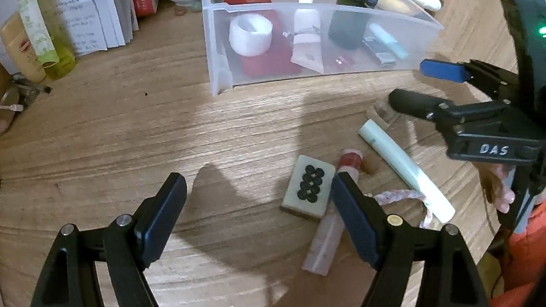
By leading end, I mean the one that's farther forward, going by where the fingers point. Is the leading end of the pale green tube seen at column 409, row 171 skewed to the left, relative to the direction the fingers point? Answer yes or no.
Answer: yes
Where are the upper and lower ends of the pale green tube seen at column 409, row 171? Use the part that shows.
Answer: column 363, row 124 and column 450, row 219
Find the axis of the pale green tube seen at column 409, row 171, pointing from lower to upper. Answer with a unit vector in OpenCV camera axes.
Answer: (-0.63, -0.72, 0.30)
